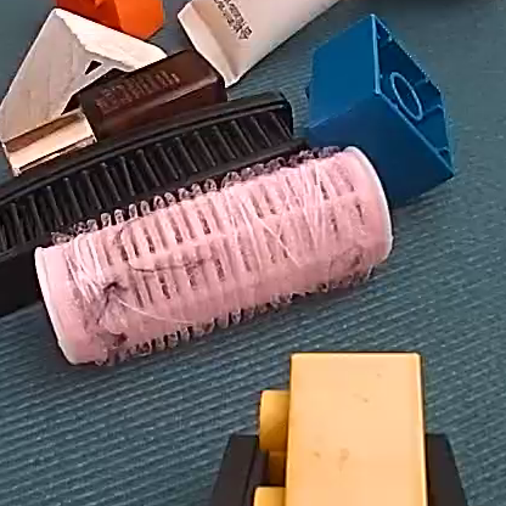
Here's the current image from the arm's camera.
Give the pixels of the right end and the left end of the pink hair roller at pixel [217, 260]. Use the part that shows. [387, 202] and [49, 319]
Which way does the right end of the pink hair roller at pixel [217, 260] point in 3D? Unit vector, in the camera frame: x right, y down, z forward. [0.93, -0.32, 0.18]
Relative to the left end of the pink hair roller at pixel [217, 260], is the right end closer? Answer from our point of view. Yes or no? No.
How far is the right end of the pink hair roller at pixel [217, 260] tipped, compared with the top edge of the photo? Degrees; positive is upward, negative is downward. 19
